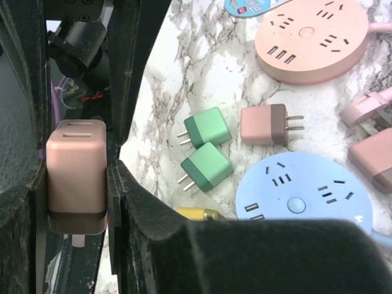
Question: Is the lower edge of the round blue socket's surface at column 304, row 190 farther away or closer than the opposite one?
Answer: Closer

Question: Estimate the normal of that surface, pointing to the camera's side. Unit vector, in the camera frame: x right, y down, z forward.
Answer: (-0.29, -0.36, -0.89)

